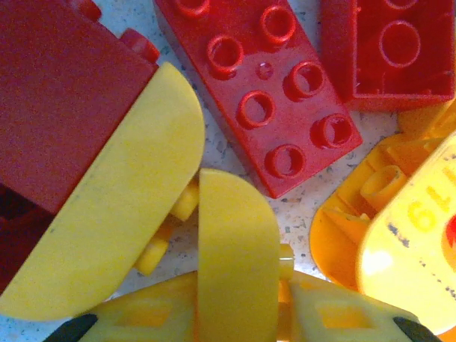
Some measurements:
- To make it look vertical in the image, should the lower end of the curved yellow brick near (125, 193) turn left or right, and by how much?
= Turn it right by 32 degrees
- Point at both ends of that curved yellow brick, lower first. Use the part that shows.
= (41, 328) and (194, 82)
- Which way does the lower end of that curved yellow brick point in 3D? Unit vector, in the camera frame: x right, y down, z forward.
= x=-0.52, y=0.85, z=-0.05
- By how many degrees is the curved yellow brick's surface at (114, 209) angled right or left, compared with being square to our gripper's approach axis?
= Right by 11 degrees
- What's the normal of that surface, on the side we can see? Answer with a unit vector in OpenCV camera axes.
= x=0.12, y=0.02, z=-0.99
